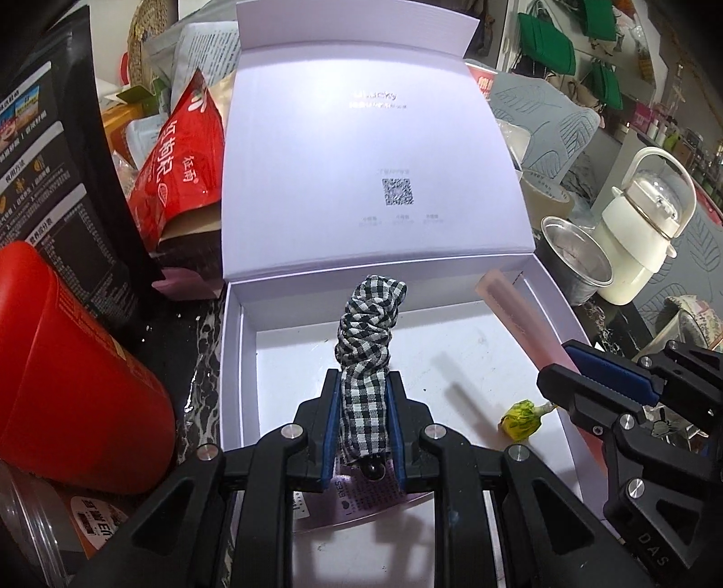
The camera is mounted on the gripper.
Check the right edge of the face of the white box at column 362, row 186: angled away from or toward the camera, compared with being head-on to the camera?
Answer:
Away
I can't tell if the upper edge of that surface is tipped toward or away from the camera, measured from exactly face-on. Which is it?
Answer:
Away
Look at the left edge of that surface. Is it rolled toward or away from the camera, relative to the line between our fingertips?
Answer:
Toward
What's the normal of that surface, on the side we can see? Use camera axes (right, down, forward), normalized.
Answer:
[0.17, -0.08, -0.98]
